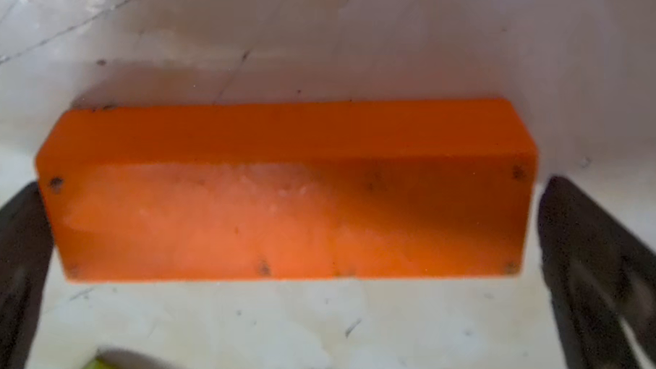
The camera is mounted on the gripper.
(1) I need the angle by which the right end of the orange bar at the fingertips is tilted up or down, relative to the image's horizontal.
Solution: 1° up
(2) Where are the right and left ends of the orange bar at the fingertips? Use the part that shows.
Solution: (544,193) and (29,197)
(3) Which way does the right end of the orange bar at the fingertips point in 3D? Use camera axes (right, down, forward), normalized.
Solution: (1.00, -0.03, 0.05)
